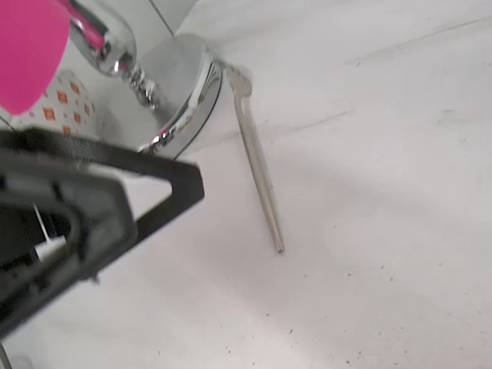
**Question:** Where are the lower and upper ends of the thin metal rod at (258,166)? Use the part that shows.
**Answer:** (281,253) and (231,63)

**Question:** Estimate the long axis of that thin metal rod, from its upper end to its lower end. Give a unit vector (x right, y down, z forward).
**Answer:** (0.16, 0.62, -0.76)

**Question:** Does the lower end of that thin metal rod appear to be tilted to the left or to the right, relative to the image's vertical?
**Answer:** to the right

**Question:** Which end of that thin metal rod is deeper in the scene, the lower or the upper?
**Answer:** the upper end

